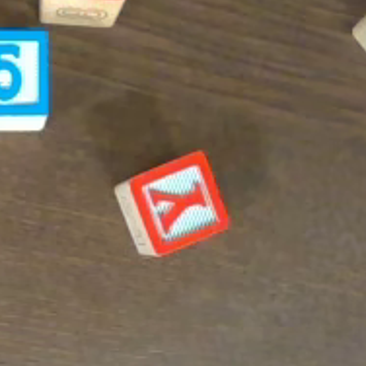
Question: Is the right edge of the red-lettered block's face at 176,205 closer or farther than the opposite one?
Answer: Farther.

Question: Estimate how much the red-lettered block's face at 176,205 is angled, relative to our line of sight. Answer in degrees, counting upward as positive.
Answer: 3

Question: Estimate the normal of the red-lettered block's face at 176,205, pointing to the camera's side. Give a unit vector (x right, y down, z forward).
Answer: x=0.23, y=-0.08, z=-0.97

